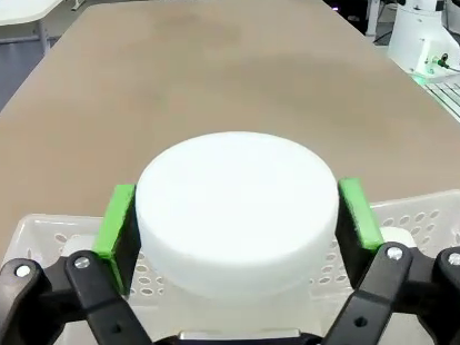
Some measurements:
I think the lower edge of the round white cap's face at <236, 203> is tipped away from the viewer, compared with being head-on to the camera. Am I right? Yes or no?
no
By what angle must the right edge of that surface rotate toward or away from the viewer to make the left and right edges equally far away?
turn it 4° away from the viewer
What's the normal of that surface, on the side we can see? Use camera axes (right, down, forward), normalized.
x=-0.05, y=-0.80, z=-0.60
